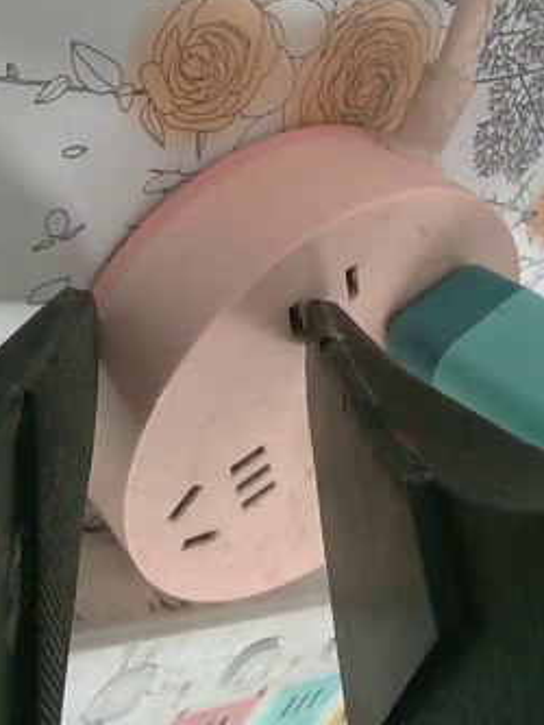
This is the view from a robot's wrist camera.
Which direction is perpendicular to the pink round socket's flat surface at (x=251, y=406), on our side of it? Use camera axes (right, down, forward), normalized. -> (0.58, 0.56, -0.59)
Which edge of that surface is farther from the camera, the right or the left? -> right
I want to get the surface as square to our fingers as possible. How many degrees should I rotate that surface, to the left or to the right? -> turn it left by 34 degrees
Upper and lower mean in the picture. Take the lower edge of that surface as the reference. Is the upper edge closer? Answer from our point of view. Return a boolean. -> true
